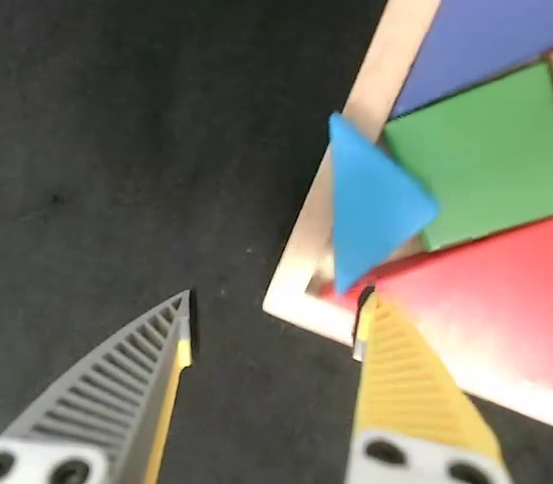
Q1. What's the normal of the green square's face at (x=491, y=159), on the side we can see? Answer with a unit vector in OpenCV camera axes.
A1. (-0.16, 0.32, -0.93)

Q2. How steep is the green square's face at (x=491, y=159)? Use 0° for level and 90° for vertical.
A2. 1 degree

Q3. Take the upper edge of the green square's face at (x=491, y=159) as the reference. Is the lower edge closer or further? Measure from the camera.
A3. further

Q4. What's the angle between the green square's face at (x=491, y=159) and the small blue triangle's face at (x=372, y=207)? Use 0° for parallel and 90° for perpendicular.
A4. 5 degrees

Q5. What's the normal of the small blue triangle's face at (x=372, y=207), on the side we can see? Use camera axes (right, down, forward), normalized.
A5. (-0.24, 0.35, -0.91)

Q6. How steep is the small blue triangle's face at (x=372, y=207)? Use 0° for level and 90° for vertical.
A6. 6 degrees

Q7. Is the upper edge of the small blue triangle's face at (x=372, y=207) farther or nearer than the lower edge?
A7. nearer

